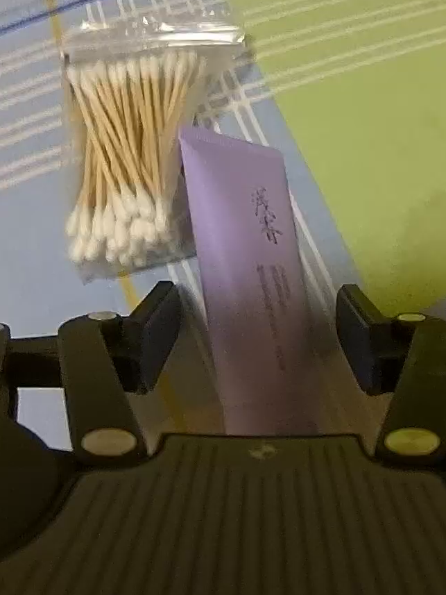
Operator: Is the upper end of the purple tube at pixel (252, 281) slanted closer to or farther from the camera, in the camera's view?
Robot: farther from the camera
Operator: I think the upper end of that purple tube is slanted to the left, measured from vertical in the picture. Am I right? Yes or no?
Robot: yes
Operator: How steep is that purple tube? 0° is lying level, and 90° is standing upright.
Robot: 3°
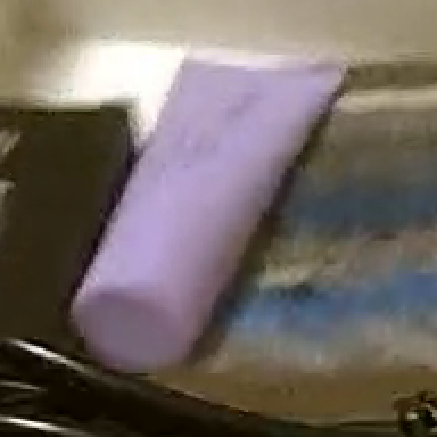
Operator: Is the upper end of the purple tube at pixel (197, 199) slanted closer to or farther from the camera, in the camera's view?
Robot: farther from the camera
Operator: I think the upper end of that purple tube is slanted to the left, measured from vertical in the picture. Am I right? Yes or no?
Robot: no
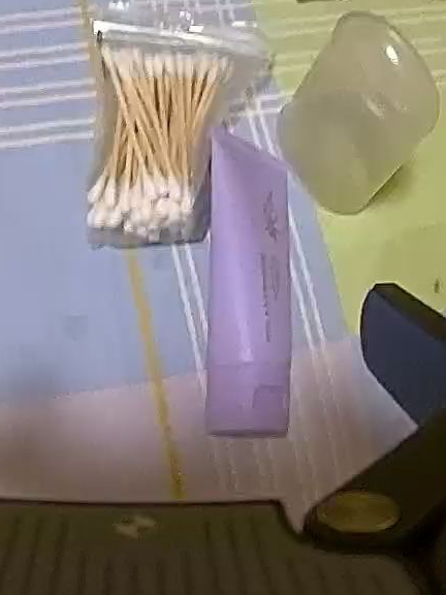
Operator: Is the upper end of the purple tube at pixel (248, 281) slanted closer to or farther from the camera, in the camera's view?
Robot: farther from the camera
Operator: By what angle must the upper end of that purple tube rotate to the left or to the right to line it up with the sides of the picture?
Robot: 0°
